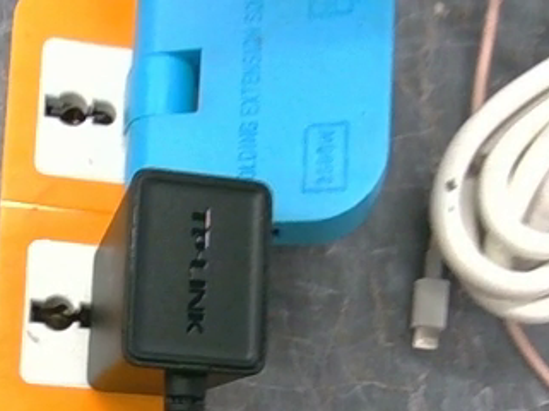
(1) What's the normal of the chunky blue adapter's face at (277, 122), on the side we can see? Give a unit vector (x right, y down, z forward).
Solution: (-0.08, -0.35, -0.93)
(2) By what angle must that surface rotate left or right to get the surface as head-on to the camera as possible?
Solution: Turn it right by 5°
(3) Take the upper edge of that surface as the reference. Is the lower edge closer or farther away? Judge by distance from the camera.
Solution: Closer
